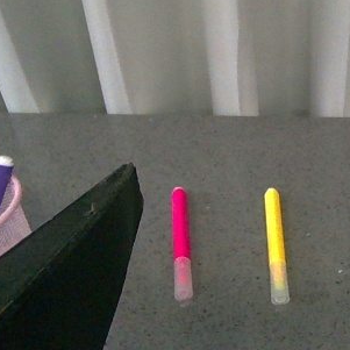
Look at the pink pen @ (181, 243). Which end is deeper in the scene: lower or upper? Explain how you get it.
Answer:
Ends: upper (178, 187); lower (184, 303)
Axis, lower to upper (right, down, forward): x=-0.05, y=-0.70, z=0.71
Result: The upper end.
